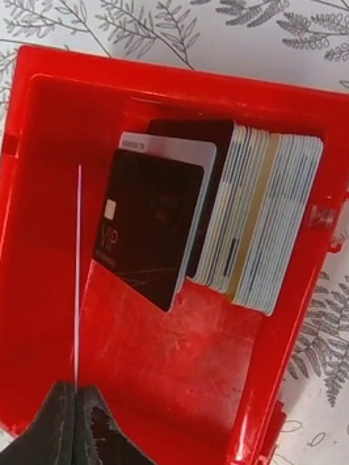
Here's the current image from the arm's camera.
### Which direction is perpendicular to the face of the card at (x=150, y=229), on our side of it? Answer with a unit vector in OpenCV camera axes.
[-0.85, -0.13, -0.52]

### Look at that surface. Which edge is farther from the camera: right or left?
the left edge

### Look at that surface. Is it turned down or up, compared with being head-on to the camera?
up

